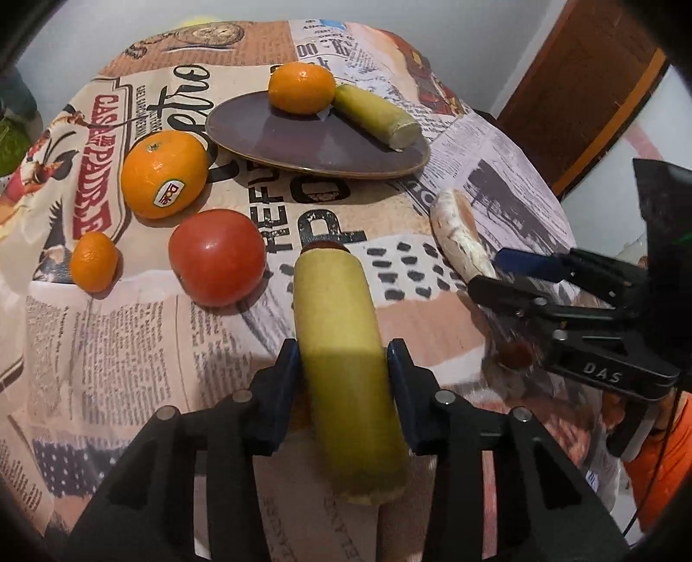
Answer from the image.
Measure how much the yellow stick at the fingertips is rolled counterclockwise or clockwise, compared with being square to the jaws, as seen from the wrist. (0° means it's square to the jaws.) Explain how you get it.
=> Ends: upper 319,241; lower 372,506
Axis, lower to upper (right, down, forward): [-0.19, -0.88, 0.44]
Fingers: [-0.01, -0.27, 0.96]
Result: 15 degrees counterclockwise
